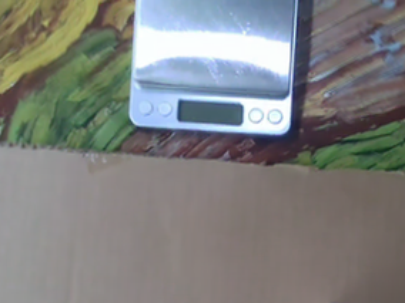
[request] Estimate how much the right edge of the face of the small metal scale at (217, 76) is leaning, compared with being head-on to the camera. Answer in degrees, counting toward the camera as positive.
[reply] 4
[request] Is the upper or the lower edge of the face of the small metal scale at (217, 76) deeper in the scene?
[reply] Upper.
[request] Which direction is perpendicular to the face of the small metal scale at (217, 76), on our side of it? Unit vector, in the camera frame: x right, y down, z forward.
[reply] x=-0.10, y=-0.12, z=-0.99
